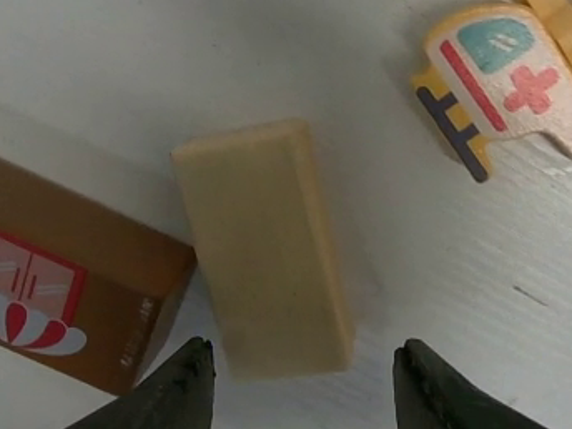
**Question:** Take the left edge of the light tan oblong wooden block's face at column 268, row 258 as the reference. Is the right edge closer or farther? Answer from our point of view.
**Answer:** closer

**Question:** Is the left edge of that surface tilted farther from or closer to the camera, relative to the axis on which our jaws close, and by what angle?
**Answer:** farther from the camera by 9°

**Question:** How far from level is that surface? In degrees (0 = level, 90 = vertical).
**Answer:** 1°

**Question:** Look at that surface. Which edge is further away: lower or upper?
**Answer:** the lower edge

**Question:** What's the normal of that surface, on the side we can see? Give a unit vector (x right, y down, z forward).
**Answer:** (-0.18, 0.28, -0.94)

